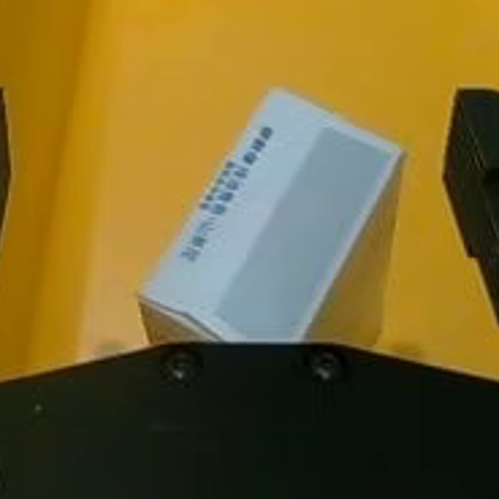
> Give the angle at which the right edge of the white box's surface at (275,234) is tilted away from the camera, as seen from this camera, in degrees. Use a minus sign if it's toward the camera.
4
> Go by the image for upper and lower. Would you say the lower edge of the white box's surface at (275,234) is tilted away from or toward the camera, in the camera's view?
Toward the camera.
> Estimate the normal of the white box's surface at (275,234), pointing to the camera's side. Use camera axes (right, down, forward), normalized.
[0.04, -0.39, -0.92]
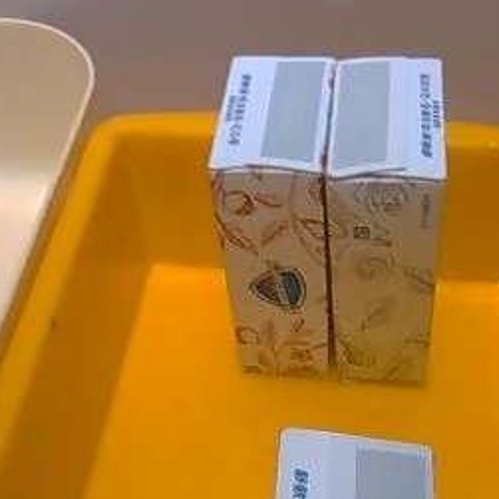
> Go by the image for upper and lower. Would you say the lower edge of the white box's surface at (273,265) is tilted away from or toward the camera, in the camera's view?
Away from the camera.
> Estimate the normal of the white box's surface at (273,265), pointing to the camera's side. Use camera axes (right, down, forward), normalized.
[-0.15, 0.67, -0.73]
